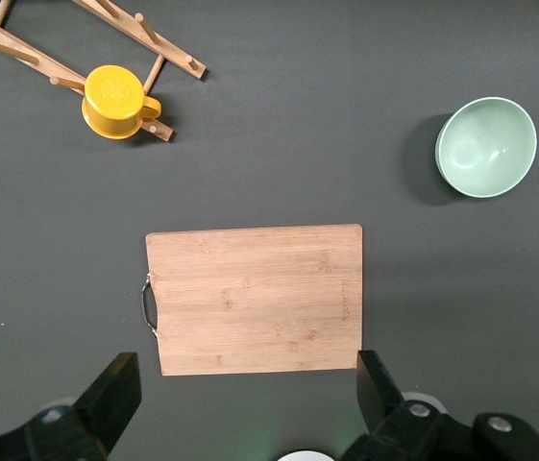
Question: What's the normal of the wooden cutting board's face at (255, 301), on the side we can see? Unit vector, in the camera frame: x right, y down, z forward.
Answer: [-0.02, 0.19, -0.98]

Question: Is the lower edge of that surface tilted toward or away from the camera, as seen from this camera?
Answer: Away

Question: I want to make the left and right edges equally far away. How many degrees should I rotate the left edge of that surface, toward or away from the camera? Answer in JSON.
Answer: {"turn": "toward", "degrees": 4}

